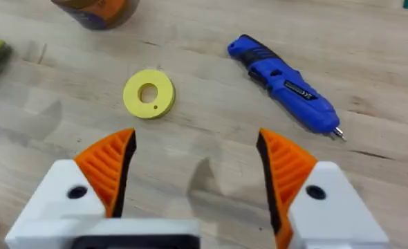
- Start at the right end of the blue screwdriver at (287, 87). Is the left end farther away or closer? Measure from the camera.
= farther away
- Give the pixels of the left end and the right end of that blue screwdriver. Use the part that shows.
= (235, 38) and (344, 141)
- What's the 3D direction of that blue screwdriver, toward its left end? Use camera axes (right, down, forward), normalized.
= [-0.63, -0.73, 0.25]
